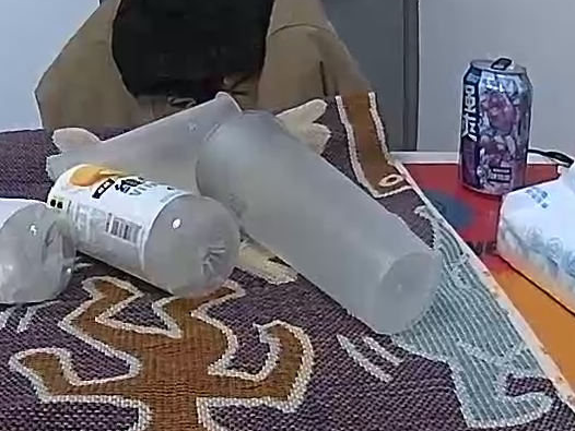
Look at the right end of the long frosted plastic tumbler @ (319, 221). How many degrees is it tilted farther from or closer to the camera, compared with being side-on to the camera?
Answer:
Closer to the camera by 40 degrees.
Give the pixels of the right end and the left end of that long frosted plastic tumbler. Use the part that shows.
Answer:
(421, 315) and (212, 132)
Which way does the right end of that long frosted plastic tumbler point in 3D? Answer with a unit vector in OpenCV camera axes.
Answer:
(0.57, 0.50, -0.65)
